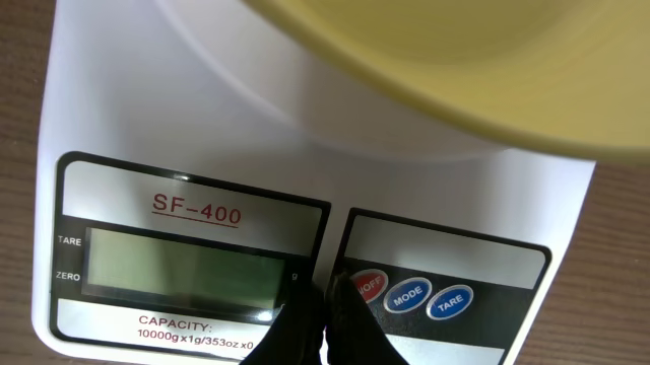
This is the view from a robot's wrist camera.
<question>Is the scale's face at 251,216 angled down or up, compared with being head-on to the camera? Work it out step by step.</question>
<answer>Normal (right, down, forward): x=0.11, y=0.26, z=-0.96
Result: Down</answer>
